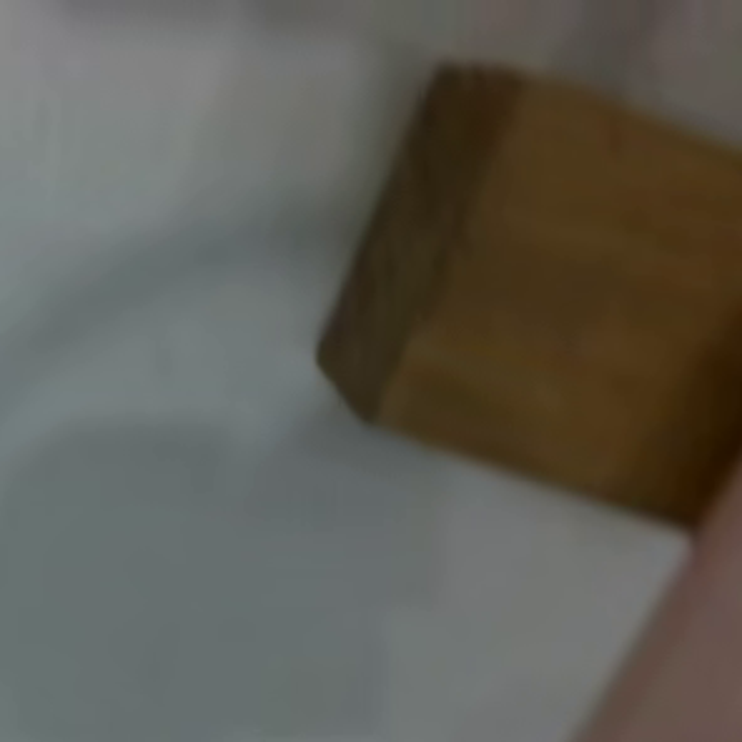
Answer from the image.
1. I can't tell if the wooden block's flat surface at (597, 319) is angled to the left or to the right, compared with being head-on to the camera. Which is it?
To the right.
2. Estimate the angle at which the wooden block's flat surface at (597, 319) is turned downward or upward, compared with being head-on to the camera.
4 degrees downward.
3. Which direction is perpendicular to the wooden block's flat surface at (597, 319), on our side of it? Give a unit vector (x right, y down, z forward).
(0.19, 0.10, -0.98)
